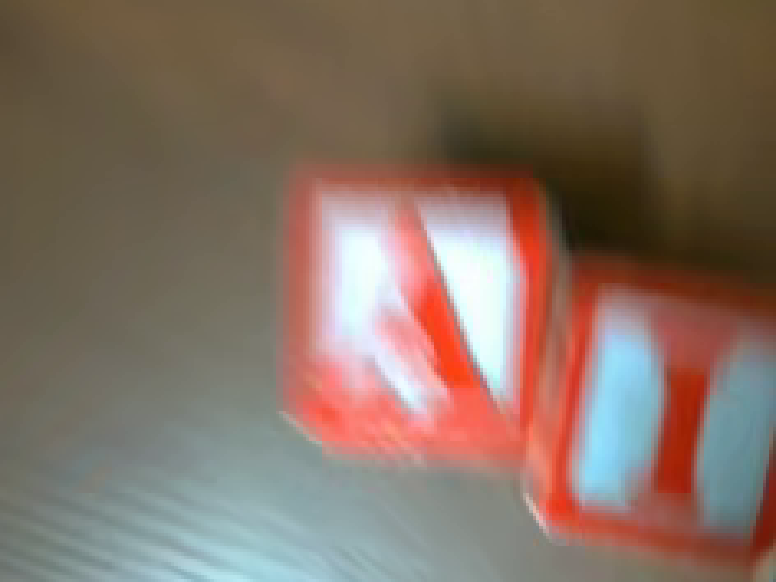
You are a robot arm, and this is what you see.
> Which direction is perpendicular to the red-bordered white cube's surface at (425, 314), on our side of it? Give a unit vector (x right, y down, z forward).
(-0.23, -0.03, -0.97)
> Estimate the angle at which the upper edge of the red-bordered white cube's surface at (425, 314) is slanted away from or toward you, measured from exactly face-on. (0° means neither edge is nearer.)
1 degree away from me.
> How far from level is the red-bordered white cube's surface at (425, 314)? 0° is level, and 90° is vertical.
1 degree.
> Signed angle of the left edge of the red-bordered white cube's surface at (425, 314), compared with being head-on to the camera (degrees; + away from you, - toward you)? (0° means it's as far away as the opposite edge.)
11
